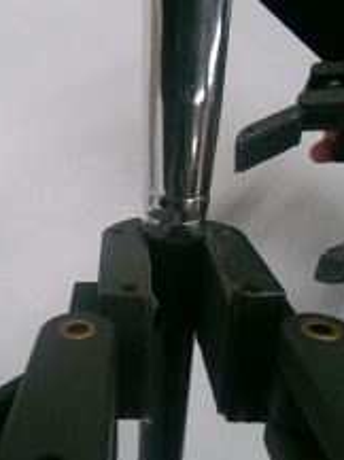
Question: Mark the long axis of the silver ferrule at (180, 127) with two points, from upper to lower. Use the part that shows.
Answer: (190, 0) and (172, 239)

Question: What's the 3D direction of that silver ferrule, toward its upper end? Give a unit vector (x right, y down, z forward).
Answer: (0.06, -0.90, -0.43)

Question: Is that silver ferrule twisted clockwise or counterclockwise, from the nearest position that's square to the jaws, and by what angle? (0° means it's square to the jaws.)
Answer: 1 degree clockwise

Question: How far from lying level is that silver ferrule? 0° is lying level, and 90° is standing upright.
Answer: 51 degrees

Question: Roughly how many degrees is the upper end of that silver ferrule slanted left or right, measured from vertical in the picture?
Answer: 4 degrees right

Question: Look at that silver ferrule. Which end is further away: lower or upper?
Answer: The lower end

